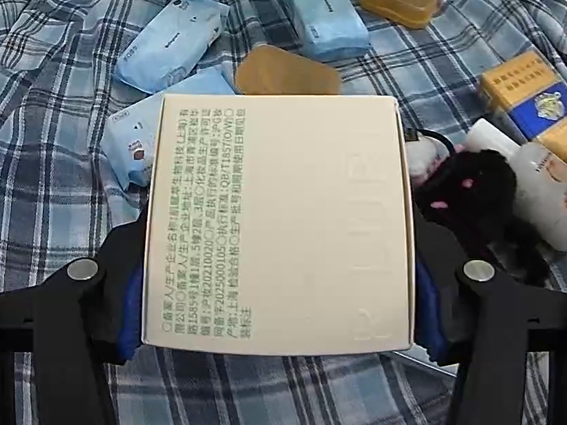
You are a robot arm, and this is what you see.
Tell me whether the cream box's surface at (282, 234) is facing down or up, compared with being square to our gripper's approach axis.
Up.
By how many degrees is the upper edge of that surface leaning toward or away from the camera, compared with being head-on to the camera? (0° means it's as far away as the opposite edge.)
7° away from the camera.
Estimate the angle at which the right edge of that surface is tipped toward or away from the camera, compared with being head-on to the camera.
1° toward the camera.
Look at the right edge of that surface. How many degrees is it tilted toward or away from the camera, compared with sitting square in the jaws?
2° toward the camera.
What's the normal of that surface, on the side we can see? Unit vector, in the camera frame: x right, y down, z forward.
x=-0.02, y=-0.17, z=-0.99
